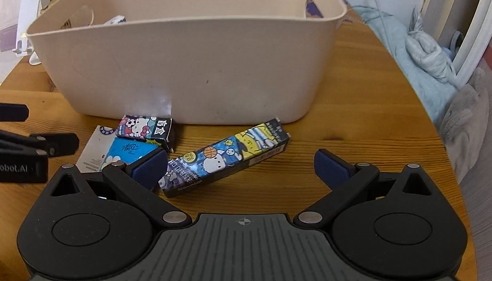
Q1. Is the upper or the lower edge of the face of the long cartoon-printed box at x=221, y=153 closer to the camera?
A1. lower

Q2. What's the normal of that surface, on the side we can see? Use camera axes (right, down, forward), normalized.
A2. x=0.06, y=-0.51, z=-0.86

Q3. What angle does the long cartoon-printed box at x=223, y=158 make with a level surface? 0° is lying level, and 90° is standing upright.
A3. 1°

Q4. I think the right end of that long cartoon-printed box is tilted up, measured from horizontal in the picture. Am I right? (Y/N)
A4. Y

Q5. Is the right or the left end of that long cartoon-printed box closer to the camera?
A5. left

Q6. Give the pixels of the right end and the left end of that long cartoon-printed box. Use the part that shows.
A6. x=286, y=131 and x=158, y=183

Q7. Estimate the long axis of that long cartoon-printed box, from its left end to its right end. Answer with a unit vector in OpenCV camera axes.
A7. x=0.88, y=-0.37, z=0.30

